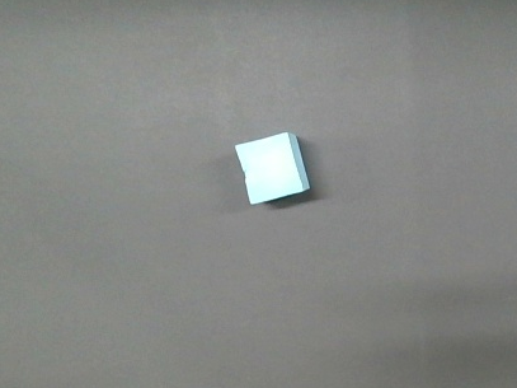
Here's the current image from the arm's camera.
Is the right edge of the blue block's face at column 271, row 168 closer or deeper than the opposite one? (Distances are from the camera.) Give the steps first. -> Normal (right, down, forward): [-0.23, 0.04, -0.97]
Result: Closer.
